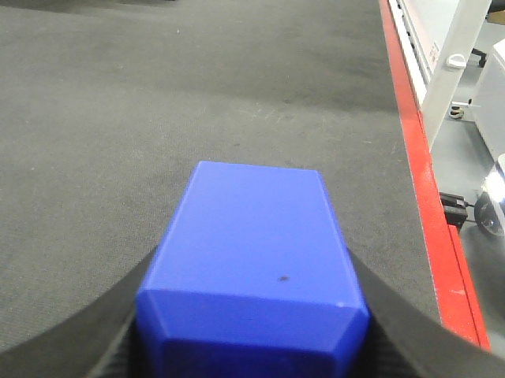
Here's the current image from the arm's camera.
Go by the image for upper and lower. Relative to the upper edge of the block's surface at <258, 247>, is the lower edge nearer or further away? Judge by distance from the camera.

nearer

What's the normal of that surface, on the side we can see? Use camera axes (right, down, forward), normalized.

[0.07, -0.90, -0.44]

